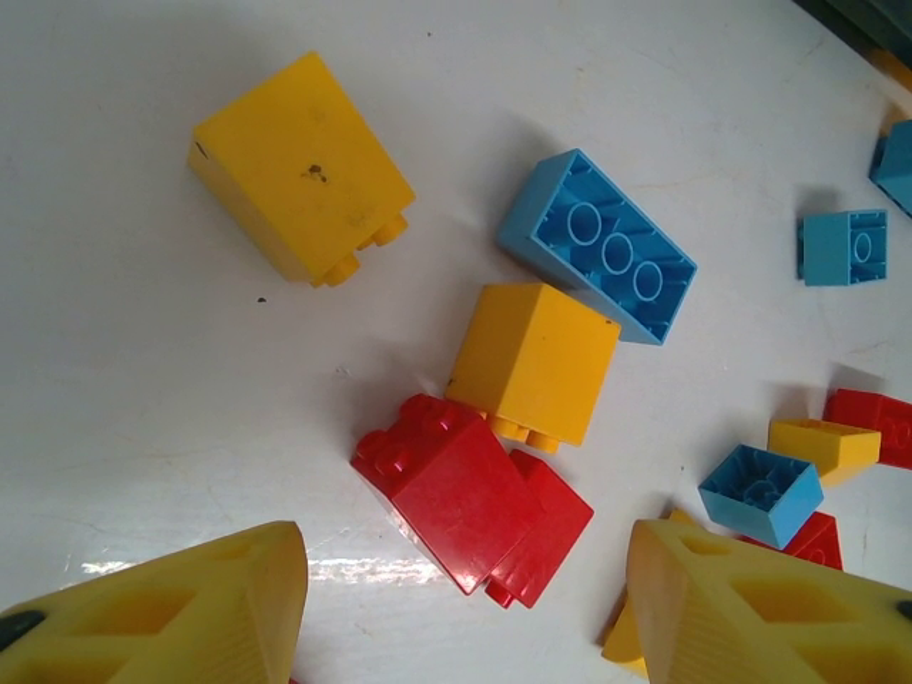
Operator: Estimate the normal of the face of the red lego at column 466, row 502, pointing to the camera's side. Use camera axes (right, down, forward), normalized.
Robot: (0.46, 0.06, -0.89)
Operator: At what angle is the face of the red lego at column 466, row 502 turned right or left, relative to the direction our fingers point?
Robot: 30 degrees right.
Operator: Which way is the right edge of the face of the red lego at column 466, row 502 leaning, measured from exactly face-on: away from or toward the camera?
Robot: Away.
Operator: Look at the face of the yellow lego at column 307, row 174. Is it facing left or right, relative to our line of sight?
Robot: Right.
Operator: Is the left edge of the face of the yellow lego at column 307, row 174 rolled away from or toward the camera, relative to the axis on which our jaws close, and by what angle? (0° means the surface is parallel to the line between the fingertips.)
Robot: 28 degrees toward.
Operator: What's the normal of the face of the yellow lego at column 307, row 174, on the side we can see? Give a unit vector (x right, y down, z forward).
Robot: (0.46, 0.08, -0.89)
